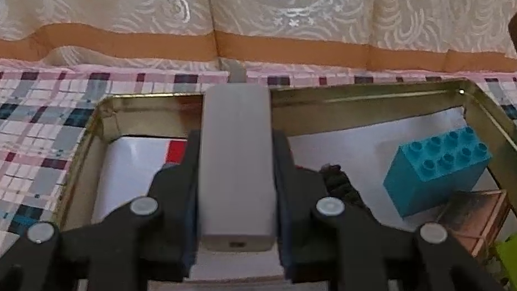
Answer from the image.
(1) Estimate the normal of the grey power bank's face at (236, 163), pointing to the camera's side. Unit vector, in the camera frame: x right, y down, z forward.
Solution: [0.05, -0.41, -0.91]
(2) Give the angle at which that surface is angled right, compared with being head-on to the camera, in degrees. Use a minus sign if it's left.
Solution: 0
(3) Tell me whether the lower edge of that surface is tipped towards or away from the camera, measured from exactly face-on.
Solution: towards the camera
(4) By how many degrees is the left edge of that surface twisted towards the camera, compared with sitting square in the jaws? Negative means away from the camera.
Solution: -1
